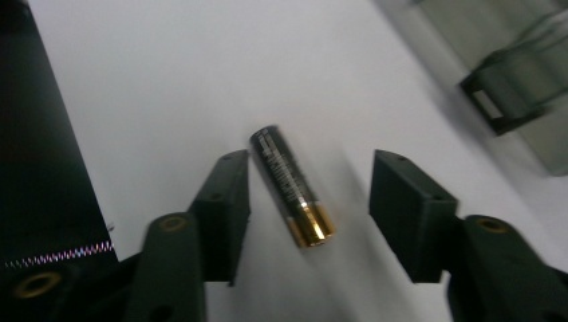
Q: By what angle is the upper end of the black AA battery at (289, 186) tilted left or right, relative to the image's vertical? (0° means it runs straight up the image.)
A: 26° left.
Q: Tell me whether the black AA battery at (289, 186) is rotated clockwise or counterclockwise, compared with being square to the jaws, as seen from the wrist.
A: Counterclockwise.
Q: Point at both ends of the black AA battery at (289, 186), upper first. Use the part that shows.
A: (261, 129) and (318, 245)
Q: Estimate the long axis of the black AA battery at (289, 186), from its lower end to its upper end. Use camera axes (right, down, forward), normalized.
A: (-0.44, -0.89, 0.10)
